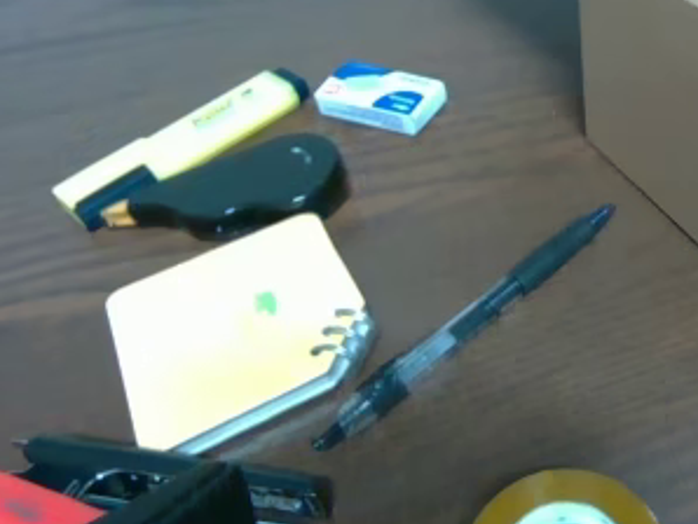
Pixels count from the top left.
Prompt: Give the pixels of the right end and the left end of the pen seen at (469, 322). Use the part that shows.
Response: (613, 207) and (313, 447)

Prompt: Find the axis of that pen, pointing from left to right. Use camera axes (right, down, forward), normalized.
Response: [0.79, -0.55, 0.29]

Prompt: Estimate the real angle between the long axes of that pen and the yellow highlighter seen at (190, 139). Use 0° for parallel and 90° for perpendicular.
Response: 3°

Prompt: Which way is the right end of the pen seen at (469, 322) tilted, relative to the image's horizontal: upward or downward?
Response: up

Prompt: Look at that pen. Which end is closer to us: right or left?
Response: left

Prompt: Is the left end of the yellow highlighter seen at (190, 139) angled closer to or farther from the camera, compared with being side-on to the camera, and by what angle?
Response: 15° closer

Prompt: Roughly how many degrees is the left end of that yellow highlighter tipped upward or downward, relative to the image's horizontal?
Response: 27° down

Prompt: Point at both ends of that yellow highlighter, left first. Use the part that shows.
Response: (64, 205) and (303, 81)

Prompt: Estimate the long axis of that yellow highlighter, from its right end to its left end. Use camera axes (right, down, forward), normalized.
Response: [-0.76, 0.56, -0.32]

